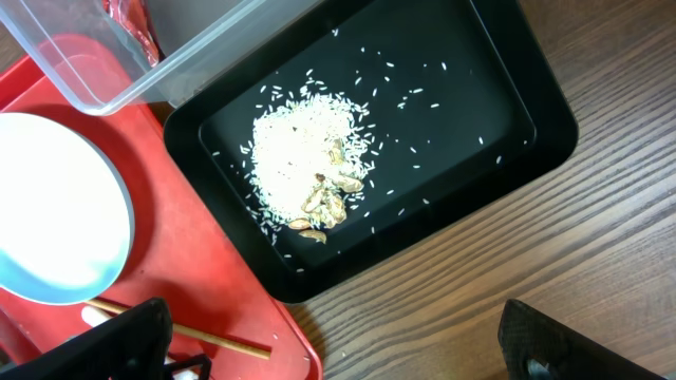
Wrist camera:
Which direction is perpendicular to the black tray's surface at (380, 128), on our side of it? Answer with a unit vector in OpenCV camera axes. (-0.07, 0.24, -0.97)
